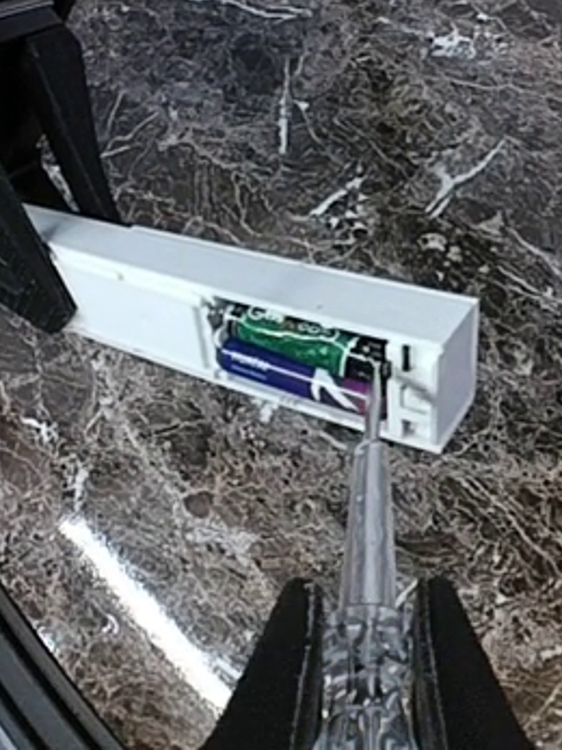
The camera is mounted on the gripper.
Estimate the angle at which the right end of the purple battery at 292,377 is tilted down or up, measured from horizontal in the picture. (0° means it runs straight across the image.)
19 degrees down.
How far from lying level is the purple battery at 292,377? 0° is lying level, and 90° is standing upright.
3 degrees.
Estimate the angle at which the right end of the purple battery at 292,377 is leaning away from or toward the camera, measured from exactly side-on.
25 degrees toward.
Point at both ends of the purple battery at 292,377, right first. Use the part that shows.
368,403 and 217,351
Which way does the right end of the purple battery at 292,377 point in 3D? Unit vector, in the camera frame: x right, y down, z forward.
(0.85, 0.29, -0.44)
